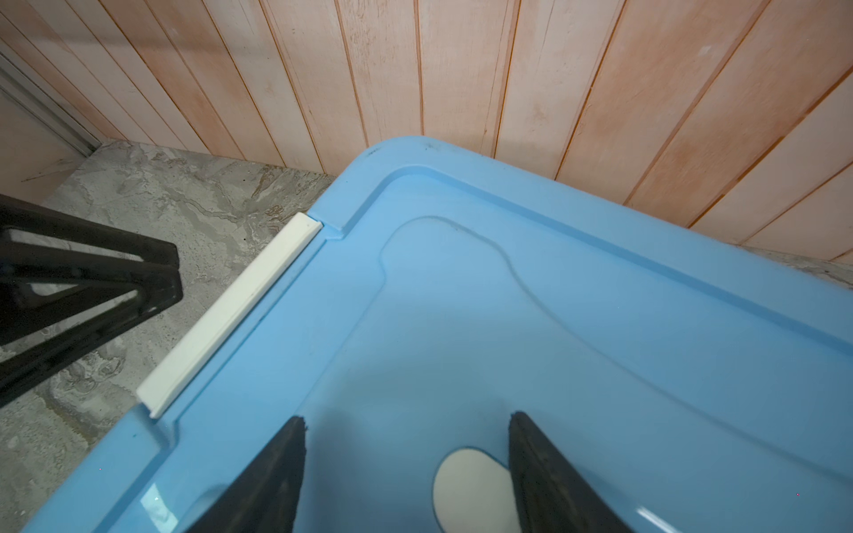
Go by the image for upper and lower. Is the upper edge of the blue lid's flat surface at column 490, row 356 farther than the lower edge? yes
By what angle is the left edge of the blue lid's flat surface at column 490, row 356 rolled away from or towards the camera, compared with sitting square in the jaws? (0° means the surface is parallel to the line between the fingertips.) 8° away from the camera
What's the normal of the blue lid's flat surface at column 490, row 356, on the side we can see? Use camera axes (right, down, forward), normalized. [-0.07, -0.47, -0.88]
